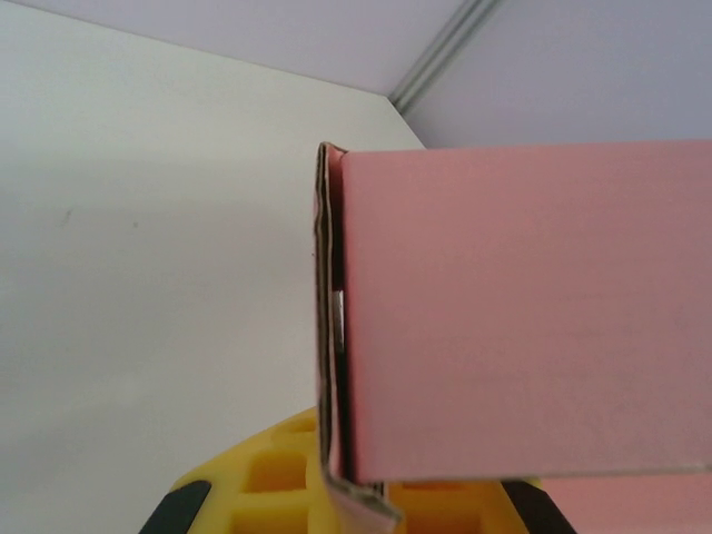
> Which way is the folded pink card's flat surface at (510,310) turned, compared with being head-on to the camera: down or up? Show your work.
Normal (right, down, forward): (0.01, -0.30, -0.95)
Result: Up
